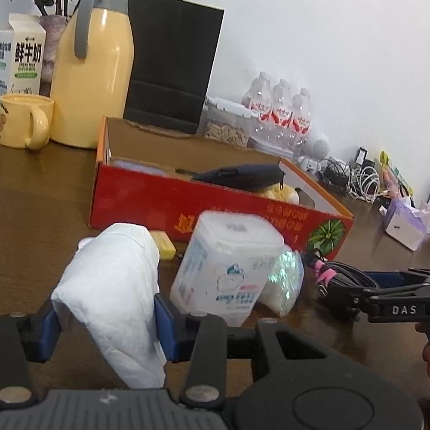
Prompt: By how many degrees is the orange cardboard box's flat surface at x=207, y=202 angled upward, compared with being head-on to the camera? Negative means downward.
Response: -31

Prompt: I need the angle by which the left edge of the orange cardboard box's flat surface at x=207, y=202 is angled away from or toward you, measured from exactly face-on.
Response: Toward by 16 degrees.

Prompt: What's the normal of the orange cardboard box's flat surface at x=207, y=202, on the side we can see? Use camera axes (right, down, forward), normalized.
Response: (0.26, 0.53, -0.81)

